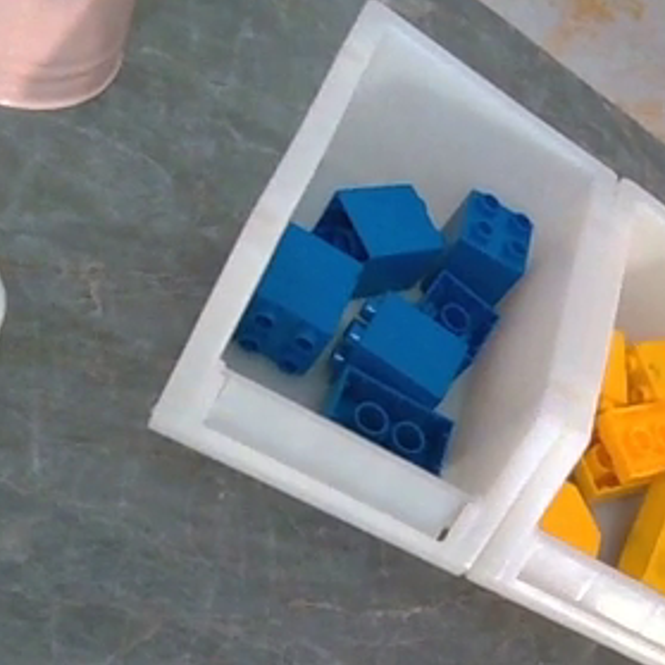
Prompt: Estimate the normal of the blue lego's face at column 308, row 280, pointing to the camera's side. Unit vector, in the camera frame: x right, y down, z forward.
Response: x=0.36, y=-0.50, z=-0.78

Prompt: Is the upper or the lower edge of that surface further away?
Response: upper

